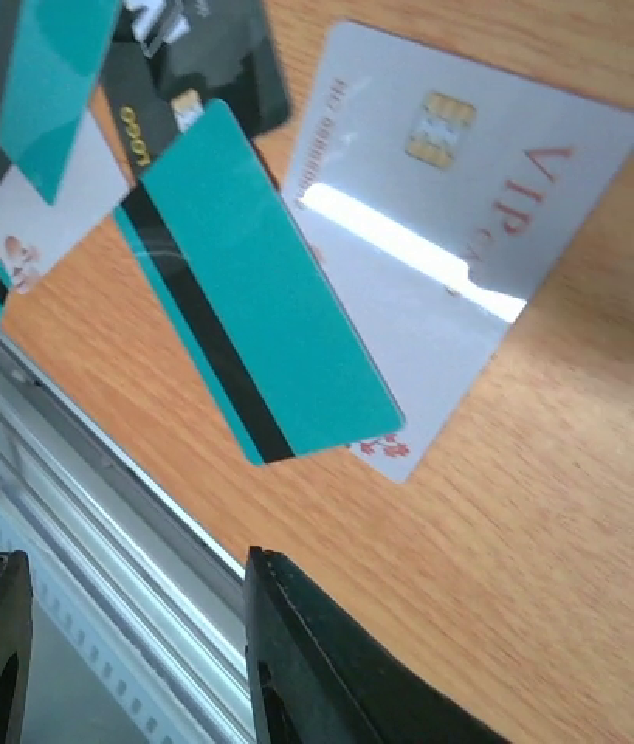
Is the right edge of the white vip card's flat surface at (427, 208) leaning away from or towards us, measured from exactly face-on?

Towards

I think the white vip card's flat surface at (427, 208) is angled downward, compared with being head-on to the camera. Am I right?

Yes

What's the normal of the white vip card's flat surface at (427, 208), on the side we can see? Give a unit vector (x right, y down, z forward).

(-0.53, 0.39, -0.75)

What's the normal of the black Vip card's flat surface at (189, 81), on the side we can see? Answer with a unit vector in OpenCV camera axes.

(-0.53, 0.39, -0.75)

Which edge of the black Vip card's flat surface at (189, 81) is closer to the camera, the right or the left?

Right

